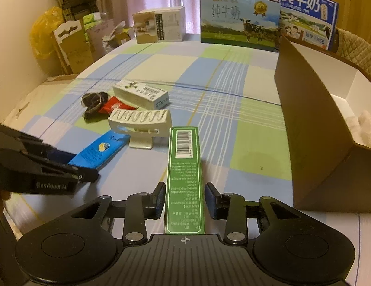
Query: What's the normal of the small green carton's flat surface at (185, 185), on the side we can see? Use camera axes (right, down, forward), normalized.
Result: (-0.04, -0.67, -0.74)
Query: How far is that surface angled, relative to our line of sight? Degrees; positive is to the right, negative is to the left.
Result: -2
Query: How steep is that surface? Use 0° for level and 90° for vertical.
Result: 2°
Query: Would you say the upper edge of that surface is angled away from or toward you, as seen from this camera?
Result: Away from me
